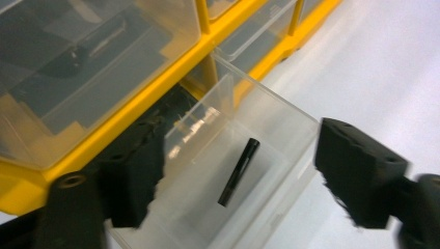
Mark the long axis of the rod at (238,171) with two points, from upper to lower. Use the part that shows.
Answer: (255,139) and (221,204)
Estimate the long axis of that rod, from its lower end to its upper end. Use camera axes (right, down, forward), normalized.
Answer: x=0.48, y=-0.86, z=0.18
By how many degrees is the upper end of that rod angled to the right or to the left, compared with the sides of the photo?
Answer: 28° to the right.
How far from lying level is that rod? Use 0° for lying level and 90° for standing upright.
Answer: 9°.
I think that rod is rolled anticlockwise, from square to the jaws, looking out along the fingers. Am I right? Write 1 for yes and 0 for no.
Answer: 0
